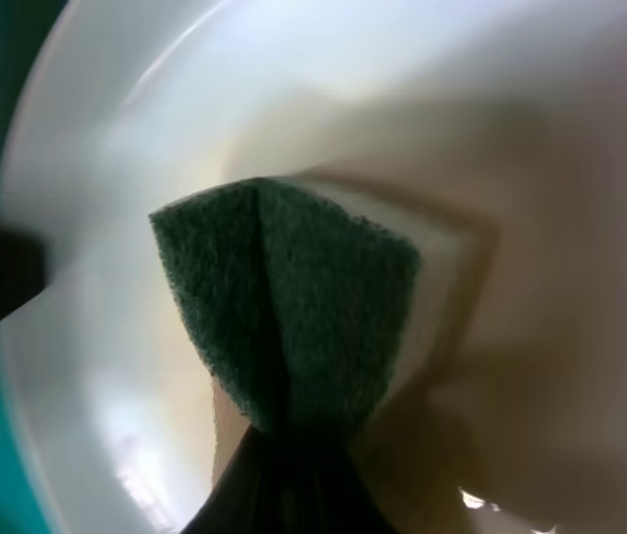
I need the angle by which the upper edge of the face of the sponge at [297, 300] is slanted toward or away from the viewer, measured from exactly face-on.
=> 1° away from the viewer.
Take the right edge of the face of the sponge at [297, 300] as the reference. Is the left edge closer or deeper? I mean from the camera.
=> Deeper.
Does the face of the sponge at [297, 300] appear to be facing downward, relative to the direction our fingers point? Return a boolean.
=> False
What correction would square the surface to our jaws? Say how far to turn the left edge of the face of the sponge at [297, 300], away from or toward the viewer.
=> Turn it 9° toward the viewer.
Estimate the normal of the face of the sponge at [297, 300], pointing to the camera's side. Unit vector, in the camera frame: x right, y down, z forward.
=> (-0.11, -0.08, -0.99)
